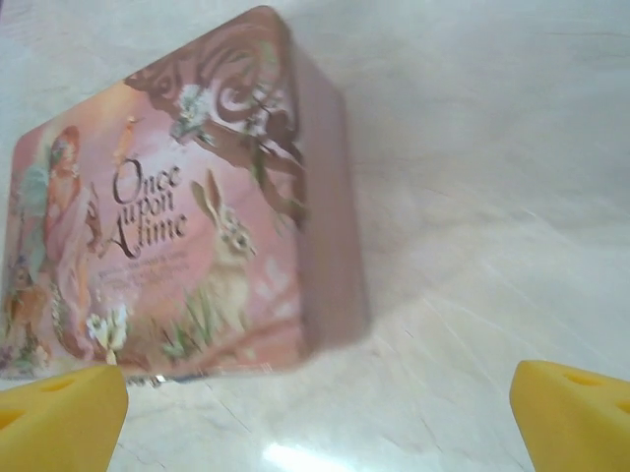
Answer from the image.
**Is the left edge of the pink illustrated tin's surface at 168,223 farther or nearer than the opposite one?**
farther

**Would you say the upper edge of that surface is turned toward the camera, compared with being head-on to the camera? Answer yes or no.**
no

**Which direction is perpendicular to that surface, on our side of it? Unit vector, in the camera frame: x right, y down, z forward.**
x=-0.46, y=-0.14, z=-0.88

